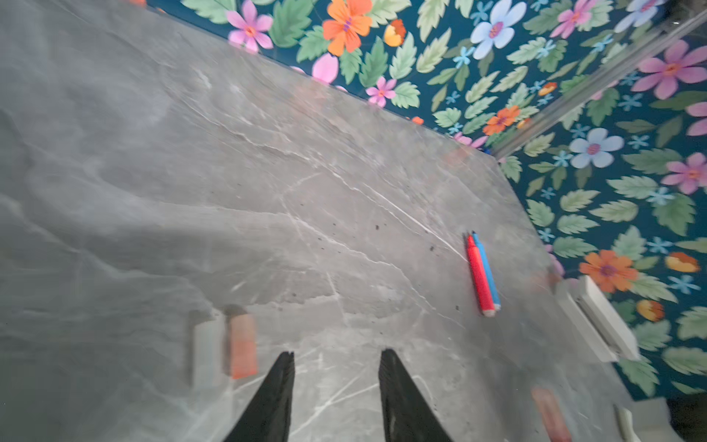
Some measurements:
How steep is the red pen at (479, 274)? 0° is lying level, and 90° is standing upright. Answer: 1°
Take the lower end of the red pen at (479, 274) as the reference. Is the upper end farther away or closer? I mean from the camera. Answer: farther away
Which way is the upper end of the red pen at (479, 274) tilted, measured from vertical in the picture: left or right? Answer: left
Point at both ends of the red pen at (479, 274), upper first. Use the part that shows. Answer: (468, 235) and (490, 316)
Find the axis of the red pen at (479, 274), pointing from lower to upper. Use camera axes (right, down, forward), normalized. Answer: x=0.04, y=-0.80, z=0.60
